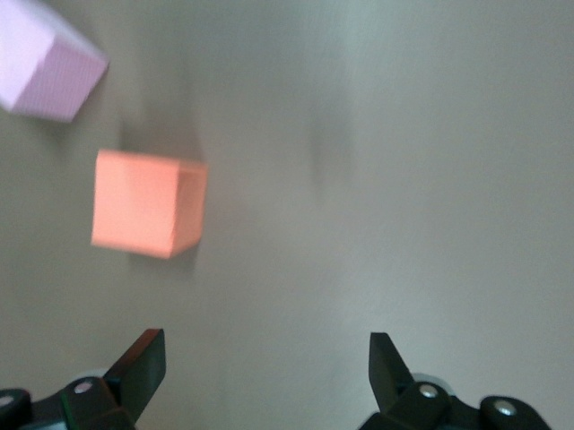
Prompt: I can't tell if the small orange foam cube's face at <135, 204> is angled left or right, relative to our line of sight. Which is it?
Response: left

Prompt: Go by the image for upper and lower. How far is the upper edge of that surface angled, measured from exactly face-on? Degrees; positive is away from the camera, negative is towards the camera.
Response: -7

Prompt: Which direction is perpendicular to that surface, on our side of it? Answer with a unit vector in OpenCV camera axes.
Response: (-0.09, 0.13, -0.99)

